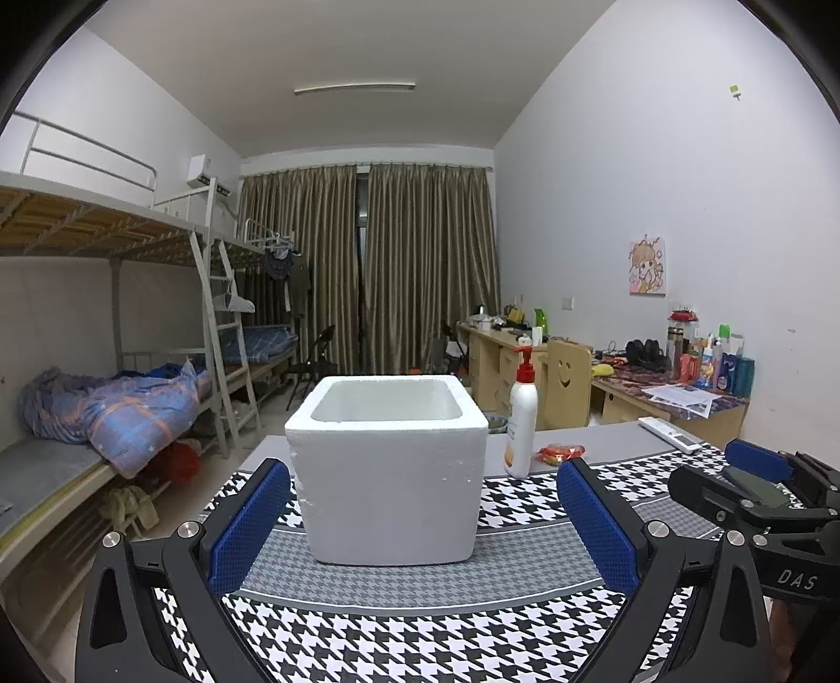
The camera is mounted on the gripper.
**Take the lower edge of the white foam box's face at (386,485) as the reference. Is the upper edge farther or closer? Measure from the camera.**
Closer

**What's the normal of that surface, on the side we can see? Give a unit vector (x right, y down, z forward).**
x=0.07, y=0.13, z=-0.99

